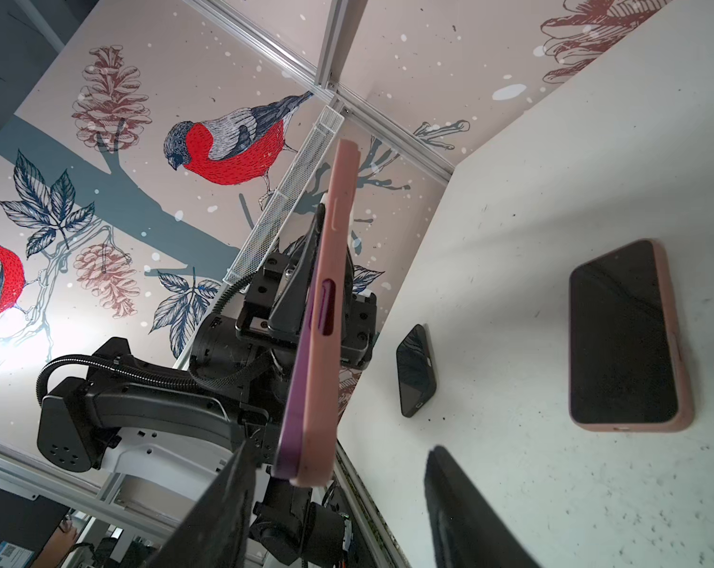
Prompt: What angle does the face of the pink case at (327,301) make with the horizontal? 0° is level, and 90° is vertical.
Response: 83 degrees

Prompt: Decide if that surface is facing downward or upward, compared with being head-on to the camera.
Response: Up

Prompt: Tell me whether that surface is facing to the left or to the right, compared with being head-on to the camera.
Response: Right

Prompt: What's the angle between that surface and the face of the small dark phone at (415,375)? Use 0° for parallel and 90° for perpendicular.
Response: 82 degrees

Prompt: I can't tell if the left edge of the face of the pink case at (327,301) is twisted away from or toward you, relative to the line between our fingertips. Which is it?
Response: Toward

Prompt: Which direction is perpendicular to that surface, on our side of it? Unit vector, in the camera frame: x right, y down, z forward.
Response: x=0.32, y=-0.47, z=-0.82

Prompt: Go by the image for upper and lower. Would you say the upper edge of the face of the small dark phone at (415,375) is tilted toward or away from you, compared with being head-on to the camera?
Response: Away

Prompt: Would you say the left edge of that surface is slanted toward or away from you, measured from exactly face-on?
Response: Away

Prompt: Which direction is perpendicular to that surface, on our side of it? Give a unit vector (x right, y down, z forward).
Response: x=-0.85, y=-0.47, z=-0.24

